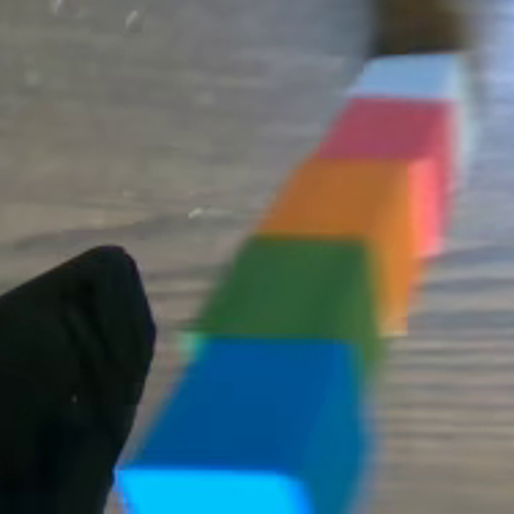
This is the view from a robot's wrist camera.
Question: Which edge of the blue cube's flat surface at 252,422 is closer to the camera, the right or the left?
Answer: right

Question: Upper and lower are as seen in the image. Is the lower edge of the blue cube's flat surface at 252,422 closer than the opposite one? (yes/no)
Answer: yes

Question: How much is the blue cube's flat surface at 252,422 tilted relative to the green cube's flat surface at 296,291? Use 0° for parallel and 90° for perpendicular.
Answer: 3 degrees

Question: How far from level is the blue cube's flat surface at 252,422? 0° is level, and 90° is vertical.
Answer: 90 degrees

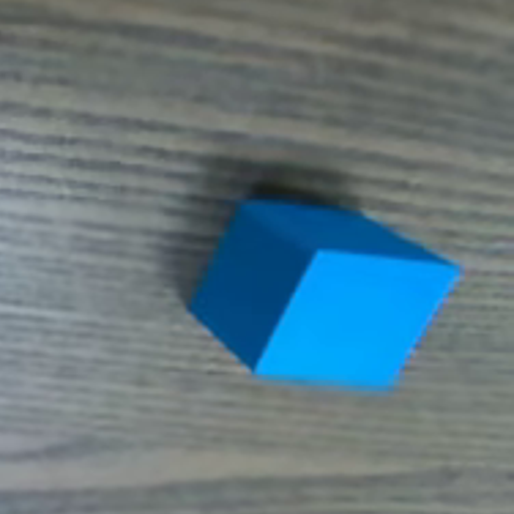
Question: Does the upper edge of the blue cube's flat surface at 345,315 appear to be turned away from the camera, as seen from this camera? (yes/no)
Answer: no

